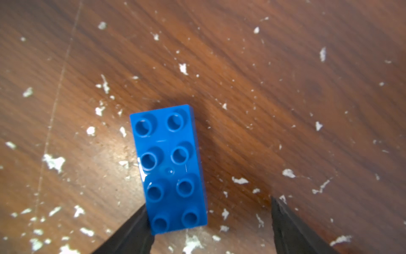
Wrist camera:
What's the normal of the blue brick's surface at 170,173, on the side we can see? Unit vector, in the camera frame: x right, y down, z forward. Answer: [0.01, 0.03, -1.00]
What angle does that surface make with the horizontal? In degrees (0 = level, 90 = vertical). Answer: 2 degrees.
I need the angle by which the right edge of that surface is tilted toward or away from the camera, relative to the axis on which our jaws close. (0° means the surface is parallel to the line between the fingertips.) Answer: 4 degrees away.
